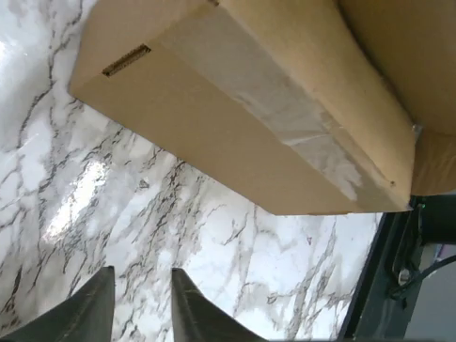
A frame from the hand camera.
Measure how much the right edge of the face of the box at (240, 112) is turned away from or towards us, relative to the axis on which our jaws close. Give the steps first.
Normal (right, down, forward): (-0.18, 0.90, -0.39)
Line between the fingertips: (0.98, 0.01, 0.18)
Result: 14 deg towards us.

